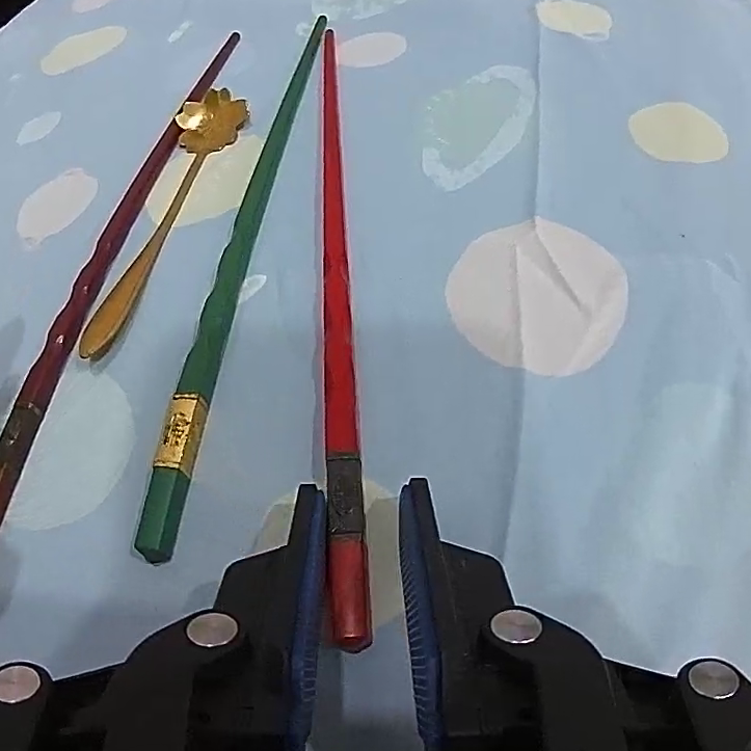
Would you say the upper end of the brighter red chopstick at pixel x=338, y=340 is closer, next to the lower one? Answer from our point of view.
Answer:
No.
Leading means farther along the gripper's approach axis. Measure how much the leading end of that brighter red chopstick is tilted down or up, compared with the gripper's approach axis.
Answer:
Up by 37 deg.
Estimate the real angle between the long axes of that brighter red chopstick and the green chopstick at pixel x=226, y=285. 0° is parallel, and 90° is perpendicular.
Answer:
9 deg.
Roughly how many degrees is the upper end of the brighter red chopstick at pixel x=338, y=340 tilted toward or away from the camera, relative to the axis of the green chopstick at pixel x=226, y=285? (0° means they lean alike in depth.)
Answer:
Away by 2 deg.
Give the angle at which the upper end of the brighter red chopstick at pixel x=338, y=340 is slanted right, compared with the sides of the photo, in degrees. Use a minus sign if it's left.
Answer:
-2
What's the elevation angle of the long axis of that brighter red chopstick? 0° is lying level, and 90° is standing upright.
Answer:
1 deg.
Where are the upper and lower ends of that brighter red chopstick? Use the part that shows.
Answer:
x=328, y=30 and x=352, y=651
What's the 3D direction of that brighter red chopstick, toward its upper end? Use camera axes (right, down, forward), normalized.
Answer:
(-0.07, -0.81, 0.58)
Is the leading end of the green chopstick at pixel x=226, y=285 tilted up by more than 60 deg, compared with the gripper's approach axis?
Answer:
No.
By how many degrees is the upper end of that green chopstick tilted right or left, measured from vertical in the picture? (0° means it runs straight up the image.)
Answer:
Right by 18 deg.
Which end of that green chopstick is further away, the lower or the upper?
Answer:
Upper.
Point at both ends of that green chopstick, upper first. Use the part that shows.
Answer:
x=324, y=16 and x=148, y=562
